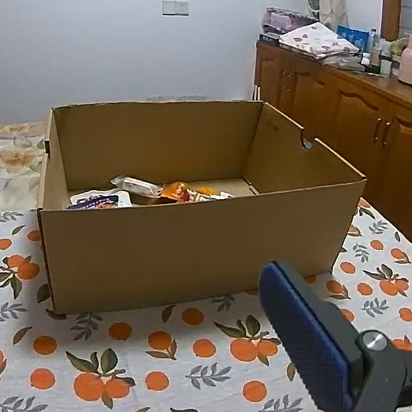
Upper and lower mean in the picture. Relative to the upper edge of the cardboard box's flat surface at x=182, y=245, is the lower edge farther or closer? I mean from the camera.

Farther

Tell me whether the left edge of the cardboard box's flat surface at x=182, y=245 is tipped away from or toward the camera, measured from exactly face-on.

Toward the camera

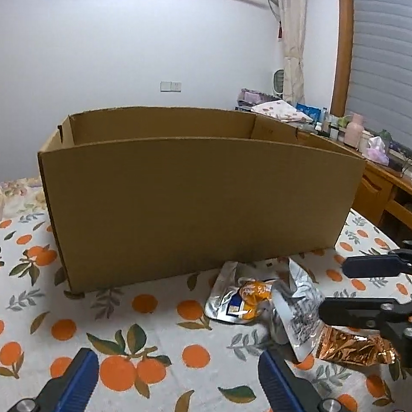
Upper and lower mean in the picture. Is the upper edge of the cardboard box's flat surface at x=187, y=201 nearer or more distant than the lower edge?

Nearer

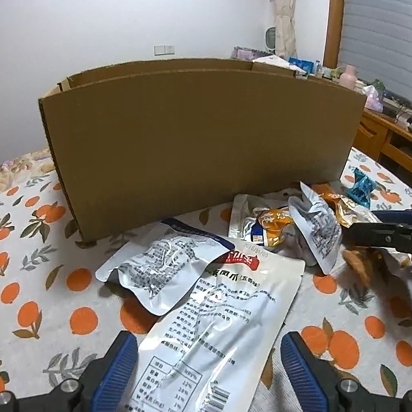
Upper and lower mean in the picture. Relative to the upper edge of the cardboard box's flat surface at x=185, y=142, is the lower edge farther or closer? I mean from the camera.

Farther

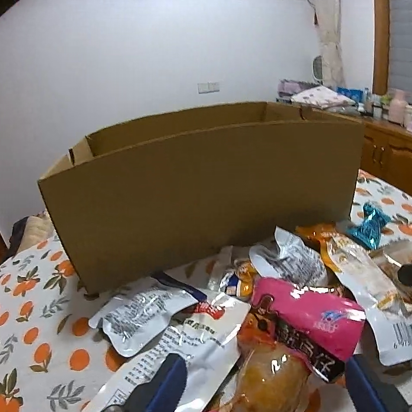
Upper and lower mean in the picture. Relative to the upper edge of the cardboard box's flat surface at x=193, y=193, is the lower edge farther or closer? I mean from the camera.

Farther

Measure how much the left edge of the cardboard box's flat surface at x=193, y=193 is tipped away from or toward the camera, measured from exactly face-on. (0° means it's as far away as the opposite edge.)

Toward the camera by 15°

